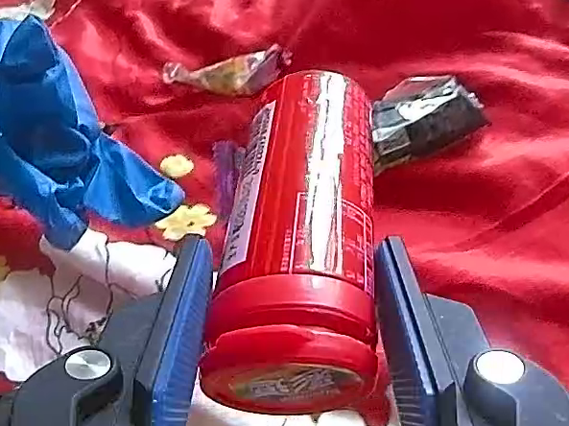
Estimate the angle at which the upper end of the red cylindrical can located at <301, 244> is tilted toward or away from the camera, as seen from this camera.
Away by 41°.

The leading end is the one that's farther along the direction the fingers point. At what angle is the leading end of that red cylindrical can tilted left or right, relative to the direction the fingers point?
Right by 5°.

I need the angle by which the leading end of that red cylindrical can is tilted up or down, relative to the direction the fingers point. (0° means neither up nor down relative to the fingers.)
Up by 25°.

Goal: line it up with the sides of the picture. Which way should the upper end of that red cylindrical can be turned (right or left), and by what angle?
Turn it left by 6°.

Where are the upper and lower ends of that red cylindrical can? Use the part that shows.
<317, 70> and <283, 416>

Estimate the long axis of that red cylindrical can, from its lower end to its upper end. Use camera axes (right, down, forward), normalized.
[0.10, -0.77, 0.64]

